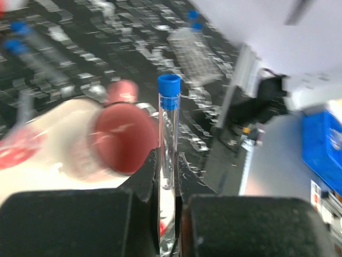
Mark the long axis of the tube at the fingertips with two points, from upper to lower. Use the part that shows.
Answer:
(169, 74) and (168, 189)
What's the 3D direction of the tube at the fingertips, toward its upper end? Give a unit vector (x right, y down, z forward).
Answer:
[0.02, -0.88, -0.47]
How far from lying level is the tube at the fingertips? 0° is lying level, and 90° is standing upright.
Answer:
39 deg
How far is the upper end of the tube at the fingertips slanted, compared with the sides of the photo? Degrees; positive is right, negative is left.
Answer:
1
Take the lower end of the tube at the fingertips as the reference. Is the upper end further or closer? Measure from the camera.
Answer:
Closer
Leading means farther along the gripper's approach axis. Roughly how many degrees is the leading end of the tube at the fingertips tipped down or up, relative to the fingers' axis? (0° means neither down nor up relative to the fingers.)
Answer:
69 deg up
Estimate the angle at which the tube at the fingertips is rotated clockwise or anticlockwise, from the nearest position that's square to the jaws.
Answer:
0 deg
